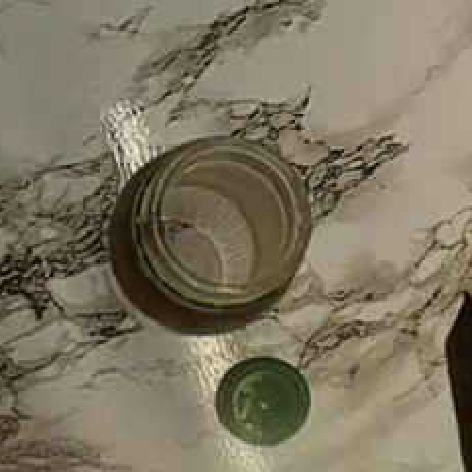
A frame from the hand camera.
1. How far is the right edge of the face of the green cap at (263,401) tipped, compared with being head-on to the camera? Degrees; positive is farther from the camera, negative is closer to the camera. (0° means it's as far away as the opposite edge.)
12
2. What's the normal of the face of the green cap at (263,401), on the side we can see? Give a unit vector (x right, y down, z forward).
[0.17, 0.05, -0.98]
